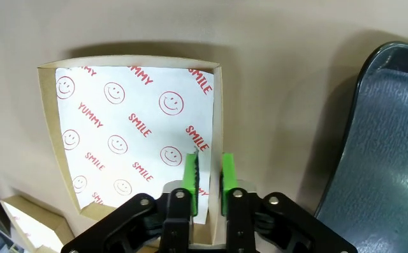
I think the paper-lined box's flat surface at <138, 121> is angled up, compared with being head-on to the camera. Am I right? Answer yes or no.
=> No.
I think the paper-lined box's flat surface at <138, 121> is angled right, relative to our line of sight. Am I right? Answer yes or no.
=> No.
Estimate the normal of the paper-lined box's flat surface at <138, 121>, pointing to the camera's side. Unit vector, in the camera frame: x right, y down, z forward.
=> (-0.09, 0.43, -0.90)
